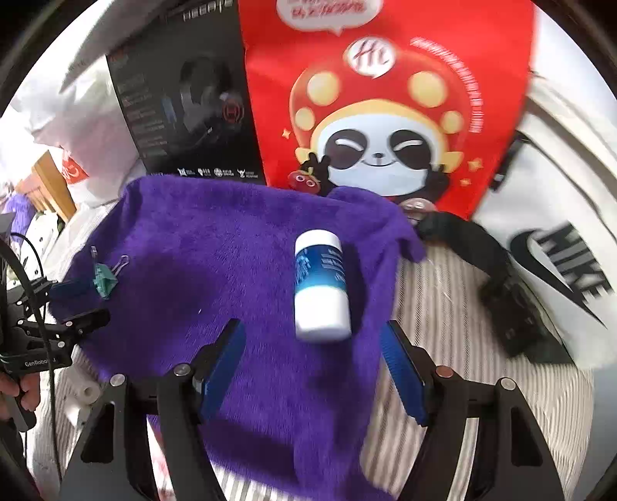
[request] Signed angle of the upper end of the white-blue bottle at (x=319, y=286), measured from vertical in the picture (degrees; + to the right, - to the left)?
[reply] -4
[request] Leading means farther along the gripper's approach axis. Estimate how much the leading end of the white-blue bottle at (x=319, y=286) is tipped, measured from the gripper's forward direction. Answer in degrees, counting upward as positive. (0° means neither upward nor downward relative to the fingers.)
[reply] 42
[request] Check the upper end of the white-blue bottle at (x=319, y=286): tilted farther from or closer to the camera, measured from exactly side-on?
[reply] farther
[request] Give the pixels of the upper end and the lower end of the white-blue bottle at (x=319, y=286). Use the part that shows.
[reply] (x=315, y=229) and (x=323, y=342)
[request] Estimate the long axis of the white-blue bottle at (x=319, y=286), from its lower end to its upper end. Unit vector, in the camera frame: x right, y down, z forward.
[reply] [-0.04, -0.81, 0.59]
